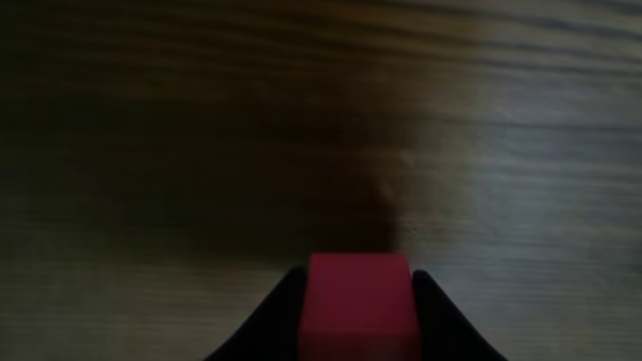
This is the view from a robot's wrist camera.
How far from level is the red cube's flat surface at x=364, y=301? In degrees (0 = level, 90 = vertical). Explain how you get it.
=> Normal (right, down, forward): x=-0.04, y=-0.86, z=-0.50
Up: x=-0.05, y=0.46, z=-0.89
Result: 87 deg
